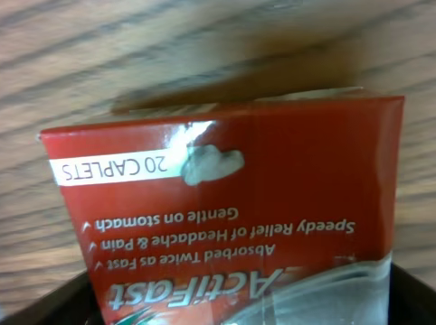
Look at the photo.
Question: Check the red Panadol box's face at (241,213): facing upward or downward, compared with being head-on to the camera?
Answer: Down

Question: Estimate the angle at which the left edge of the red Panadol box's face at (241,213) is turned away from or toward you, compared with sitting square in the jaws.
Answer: 0°

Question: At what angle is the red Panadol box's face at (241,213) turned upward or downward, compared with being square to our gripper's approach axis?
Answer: Up by 8°

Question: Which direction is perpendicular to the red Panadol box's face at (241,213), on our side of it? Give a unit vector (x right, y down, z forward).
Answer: x=-0.09, y=0.29, z=-0.95

